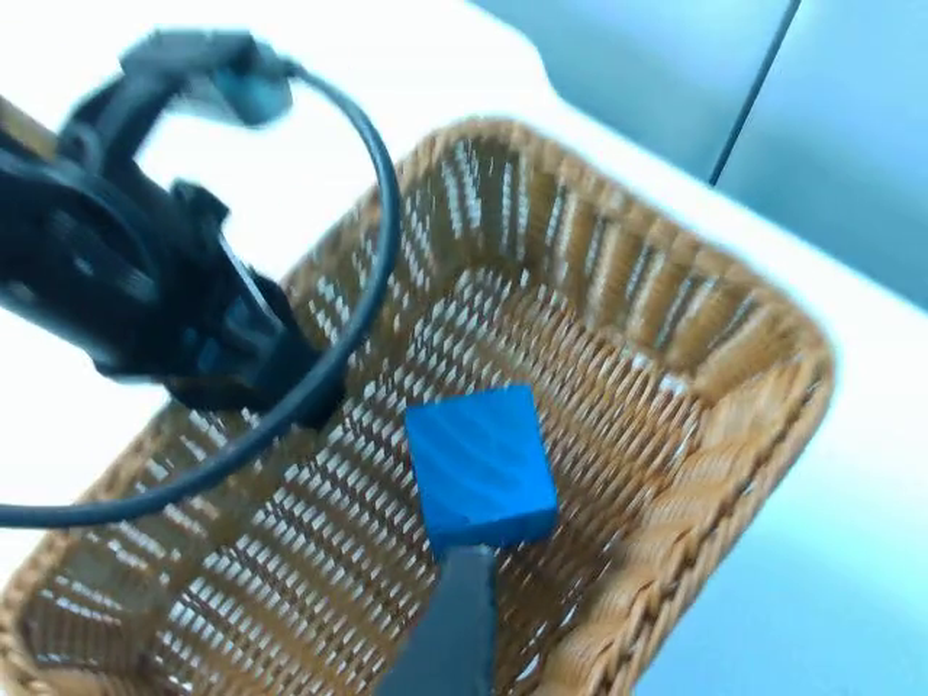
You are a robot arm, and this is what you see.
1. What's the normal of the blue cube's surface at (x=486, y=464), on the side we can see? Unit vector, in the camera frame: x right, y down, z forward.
(-0.02, -0.36, -0.93)
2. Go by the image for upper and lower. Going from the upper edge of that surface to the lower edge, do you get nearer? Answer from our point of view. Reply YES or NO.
YES
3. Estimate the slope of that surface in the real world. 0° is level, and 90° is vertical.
3 degrees
